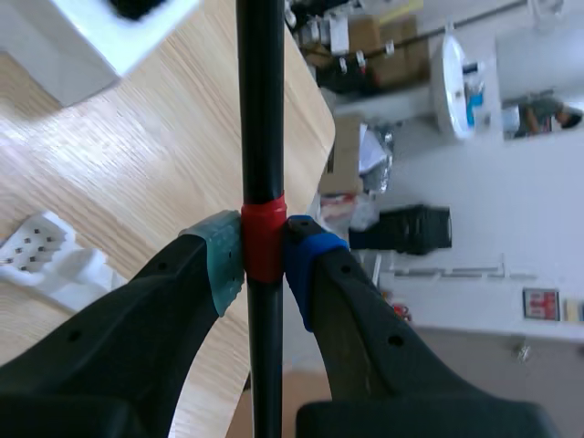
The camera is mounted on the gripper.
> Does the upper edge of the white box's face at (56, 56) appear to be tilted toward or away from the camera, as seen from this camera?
Toward.
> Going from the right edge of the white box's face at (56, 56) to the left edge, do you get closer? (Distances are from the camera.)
No.
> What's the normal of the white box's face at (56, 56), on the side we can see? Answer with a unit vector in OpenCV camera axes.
[-0.31, 0.78, -0.54]
